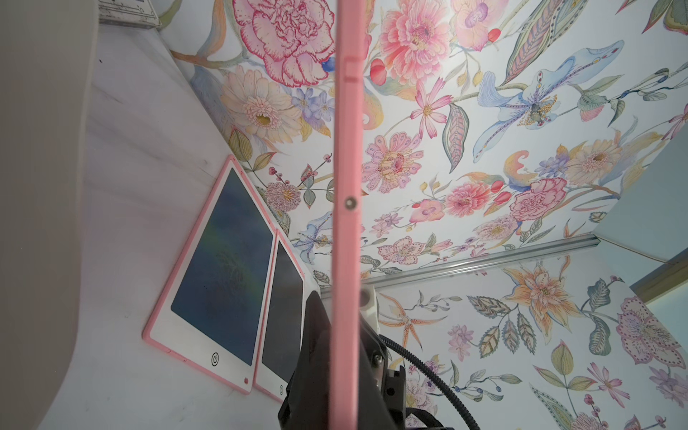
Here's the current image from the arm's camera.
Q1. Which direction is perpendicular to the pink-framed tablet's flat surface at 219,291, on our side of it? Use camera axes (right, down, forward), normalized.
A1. [0.97, -0.21, -0.09]

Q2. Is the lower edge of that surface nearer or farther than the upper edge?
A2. Nearer.

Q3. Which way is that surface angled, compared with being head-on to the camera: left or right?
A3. Right.

